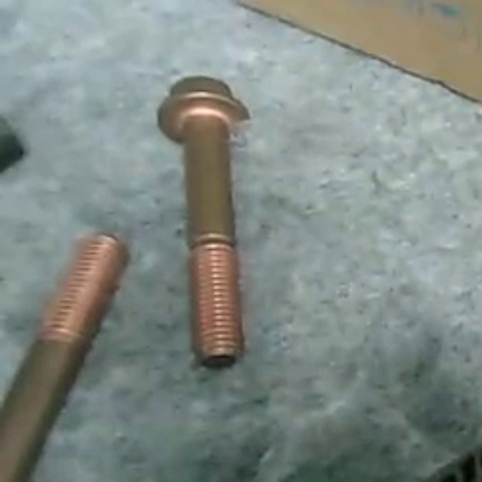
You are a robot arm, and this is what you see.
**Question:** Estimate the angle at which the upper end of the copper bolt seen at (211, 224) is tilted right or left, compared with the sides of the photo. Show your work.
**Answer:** Ends: upper (199, 77); lower (223, 366)
Result: left by 5 deg

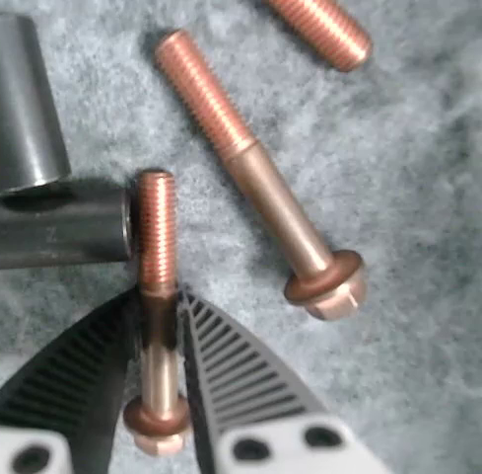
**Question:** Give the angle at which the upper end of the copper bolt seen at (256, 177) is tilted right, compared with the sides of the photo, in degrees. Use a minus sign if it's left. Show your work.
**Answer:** Ends: upper (164, 38); lower (348, 315)
Result: -34

